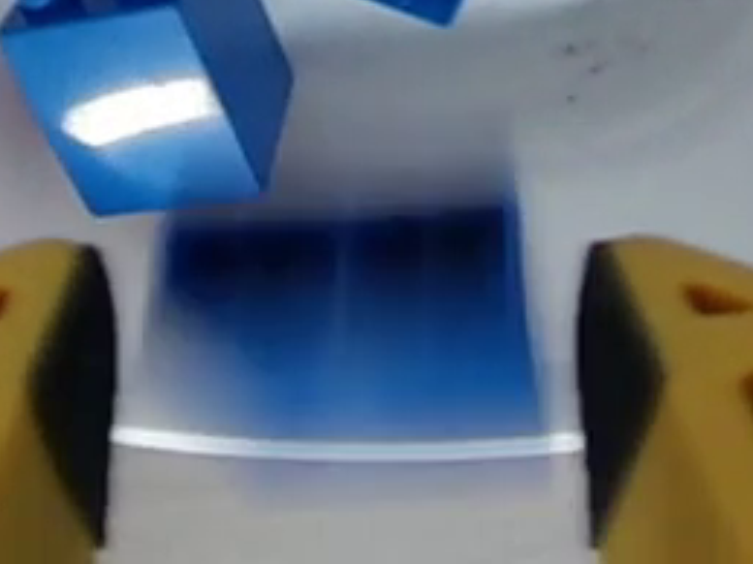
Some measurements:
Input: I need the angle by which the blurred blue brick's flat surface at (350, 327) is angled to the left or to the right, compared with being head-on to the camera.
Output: Left by 10 degrees.
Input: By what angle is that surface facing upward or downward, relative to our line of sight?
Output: Up by 32 degrees.
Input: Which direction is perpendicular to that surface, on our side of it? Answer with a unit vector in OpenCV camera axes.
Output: (-0.13, -0.56, -0.82)
